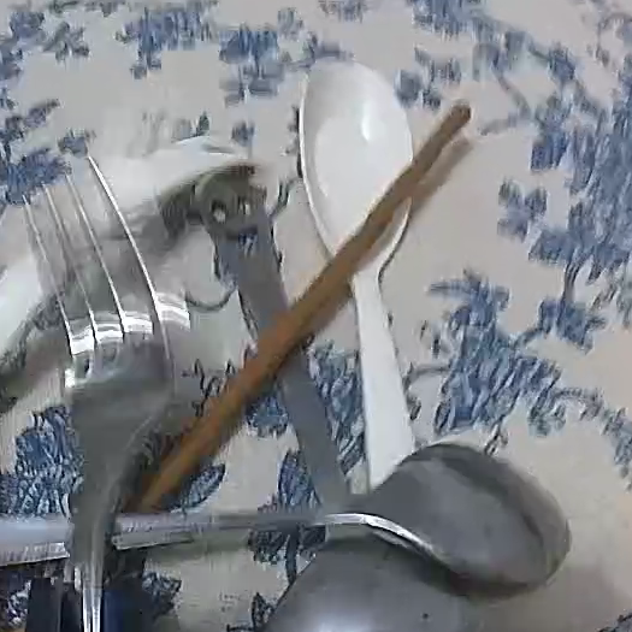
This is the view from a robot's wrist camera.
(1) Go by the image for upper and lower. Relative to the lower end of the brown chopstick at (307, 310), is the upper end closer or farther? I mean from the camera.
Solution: Farther.
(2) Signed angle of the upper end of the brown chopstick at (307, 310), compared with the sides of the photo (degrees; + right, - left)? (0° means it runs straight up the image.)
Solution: 39
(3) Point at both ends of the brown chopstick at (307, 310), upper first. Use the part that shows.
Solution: (466, 105) and (139, 510)
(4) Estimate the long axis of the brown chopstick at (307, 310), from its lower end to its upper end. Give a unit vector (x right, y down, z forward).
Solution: x=0.54, y=-0.67, z=0.51
